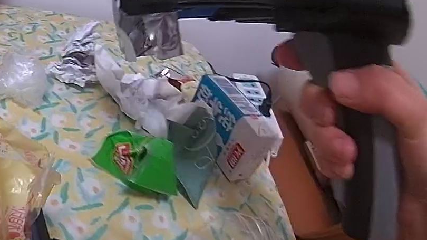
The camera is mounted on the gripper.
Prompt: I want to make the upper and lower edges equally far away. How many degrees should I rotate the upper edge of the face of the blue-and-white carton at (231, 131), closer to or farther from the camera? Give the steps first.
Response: Normal (right, down, forward): [-0.68, 0.02, -0.73]
Result: turn it 2 degrees farther from the camera

